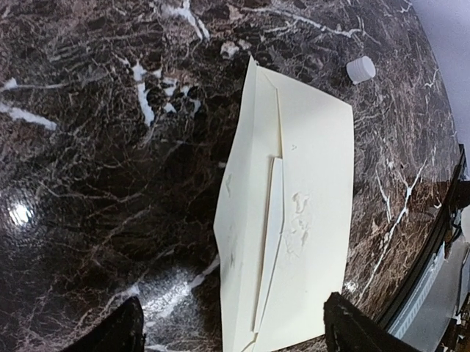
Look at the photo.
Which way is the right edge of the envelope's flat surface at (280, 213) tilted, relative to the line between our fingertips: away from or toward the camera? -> Away
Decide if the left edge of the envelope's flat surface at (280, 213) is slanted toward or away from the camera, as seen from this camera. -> Toward
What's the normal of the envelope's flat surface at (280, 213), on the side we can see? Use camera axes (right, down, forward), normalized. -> [0.45, -0.04, -0.89]
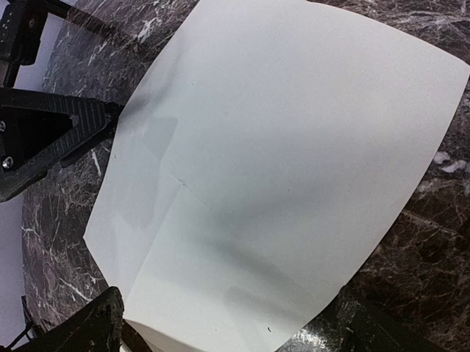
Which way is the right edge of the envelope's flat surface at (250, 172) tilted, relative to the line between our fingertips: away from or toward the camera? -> Toward
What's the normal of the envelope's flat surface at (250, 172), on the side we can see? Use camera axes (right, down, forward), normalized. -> [-0.51, -0.11, -0.85]
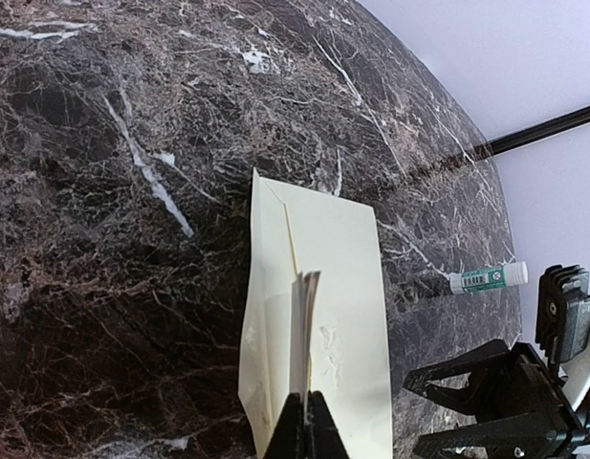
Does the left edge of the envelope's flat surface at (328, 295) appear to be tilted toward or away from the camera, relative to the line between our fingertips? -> Toward
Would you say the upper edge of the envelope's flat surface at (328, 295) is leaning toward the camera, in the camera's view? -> No
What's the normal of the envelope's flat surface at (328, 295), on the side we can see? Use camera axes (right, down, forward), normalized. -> [0.65, -0.24, -0.72]
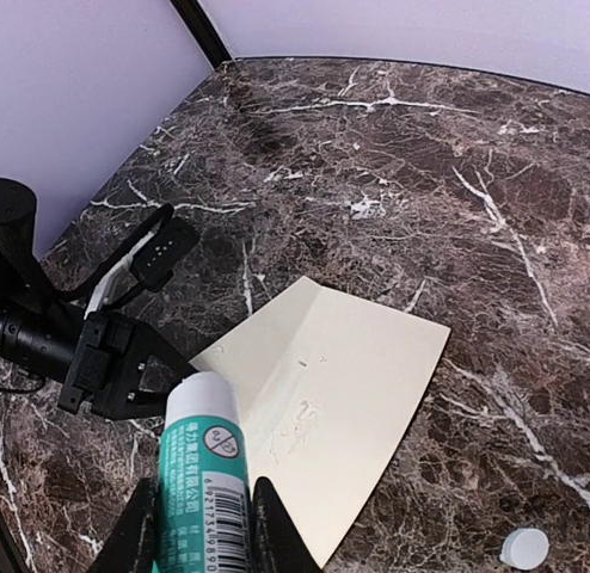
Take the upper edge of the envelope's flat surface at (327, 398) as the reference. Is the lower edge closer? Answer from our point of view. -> Yes
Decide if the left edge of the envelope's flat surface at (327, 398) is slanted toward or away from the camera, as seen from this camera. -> Away
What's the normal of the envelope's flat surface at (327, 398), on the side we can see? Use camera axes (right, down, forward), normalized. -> [-0.30, -0.53, -0.79]
